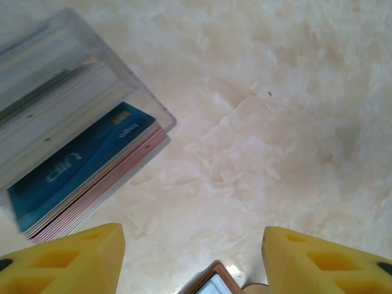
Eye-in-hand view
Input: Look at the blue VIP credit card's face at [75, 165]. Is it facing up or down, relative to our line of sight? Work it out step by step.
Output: Normal (right, down, forward): x=-0.26, y=-0.64, z=-0.72
Result: up
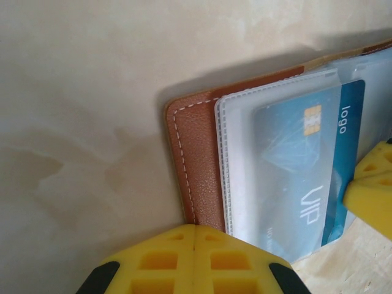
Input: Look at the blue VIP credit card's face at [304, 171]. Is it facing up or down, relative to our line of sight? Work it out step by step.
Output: Normal (right, down, forward): x=0.40, y=0.33, z=-0.86
Result: down
